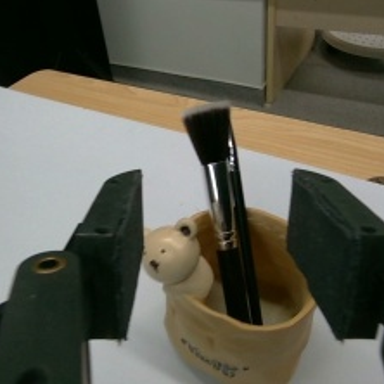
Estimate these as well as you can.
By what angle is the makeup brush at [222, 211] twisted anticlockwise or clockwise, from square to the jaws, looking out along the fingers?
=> Anticlockwise by 10°
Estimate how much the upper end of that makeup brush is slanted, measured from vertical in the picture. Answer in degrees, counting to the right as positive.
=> -9
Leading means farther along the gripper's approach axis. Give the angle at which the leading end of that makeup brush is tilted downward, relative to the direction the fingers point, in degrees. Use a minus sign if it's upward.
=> -71
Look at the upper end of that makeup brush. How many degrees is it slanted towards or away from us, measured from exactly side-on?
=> Towards by 6°
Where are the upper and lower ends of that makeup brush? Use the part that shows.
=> [206, 104] and [239, 323]
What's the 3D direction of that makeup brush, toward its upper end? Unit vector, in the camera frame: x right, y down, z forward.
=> [-0.15, -0.99, -0.03]
